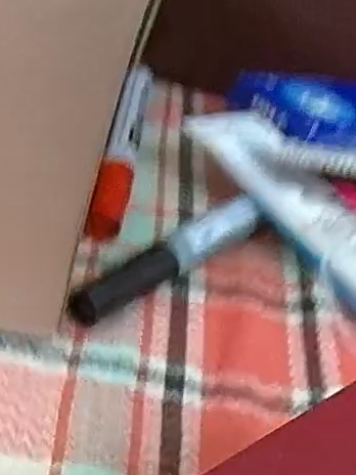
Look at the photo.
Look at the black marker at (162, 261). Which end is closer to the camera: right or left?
left
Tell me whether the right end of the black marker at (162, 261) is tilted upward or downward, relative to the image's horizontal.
up
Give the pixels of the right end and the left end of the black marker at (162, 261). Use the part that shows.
(256, 208) and (70, 316)
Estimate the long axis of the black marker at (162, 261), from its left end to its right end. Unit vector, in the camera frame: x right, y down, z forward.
(0.63, -0.35, 0.69)
